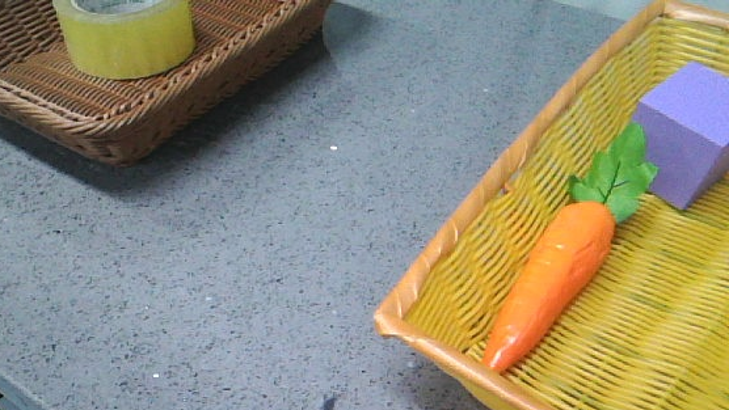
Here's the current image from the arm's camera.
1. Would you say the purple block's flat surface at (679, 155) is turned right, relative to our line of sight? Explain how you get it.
Normal (right, down, forward): x=-0.70, y=0.53, z=-0.47
Result: Nope.
